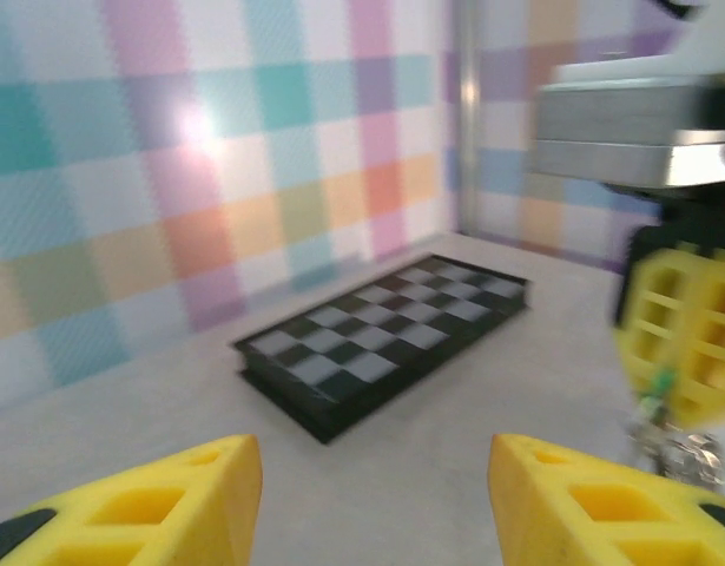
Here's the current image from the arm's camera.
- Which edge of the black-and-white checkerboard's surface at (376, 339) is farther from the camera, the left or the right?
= Left
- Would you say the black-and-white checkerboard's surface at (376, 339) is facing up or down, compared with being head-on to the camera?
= Up
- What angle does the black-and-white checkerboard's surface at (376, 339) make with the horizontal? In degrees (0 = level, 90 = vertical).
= 1 degree
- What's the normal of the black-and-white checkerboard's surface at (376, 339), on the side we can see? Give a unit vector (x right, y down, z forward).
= (-0.09, -0.91, -0.41)
